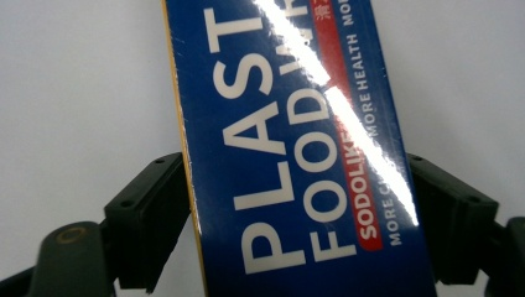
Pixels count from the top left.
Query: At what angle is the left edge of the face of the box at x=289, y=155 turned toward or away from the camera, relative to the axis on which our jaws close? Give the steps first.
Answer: Normal (right, down, forward): [0.03, -0.08, -1.00]
Line between the fingertips: [1.00, 0.01, 0.01]
Result: 1° toward
